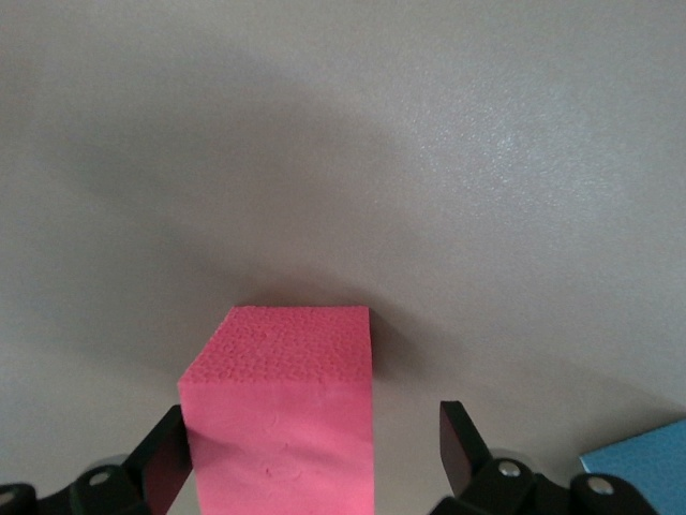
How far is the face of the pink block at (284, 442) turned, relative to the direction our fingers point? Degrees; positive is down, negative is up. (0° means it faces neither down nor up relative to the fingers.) 8
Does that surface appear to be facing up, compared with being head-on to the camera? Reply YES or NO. NO
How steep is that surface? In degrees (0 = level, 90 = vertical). 2 deg
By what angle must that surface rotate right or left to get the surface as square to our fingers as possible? Turn it right by 2 deg
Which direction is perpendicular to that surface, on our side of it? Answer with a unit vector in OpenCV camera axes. x=-0.02, y=0.25, z=-0.97
